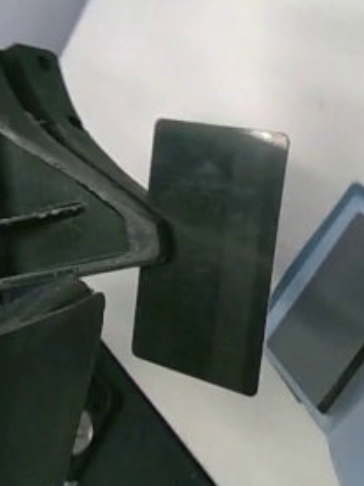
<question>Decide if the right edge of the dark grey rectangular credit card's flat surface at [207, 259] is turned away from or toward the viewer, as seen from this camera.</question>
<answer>Toward</answer>
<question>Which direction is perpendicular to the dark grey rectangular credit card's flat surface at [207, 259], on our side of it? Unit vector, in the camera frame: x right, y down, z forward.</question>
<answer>x=-0.61, y=0.01, z=-0.79</answer>
